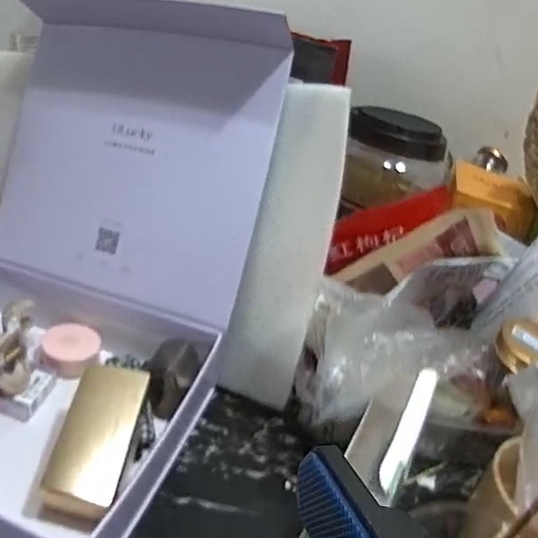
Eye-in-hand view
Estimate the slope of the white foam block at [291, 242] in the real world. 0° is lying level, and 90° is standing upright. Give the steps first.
Ends: lower [247, 400]; upper [325, 82]
Axis, upper to lower (right, down, forward): x=-0.25, y=0.95, z=0.17
Up: x=0.19, y=-0.87, z=-0.46
Result: 72 degrees
